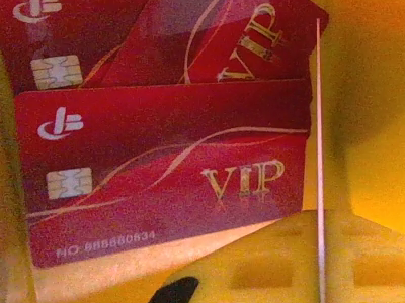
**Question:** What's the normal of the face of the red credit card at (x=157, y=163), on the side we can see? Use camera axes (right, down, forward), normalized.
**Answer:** x=0.20, y=0.39, z=-0.90

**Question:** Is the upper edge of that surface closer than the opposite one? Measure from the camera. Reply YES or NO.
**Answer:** YES

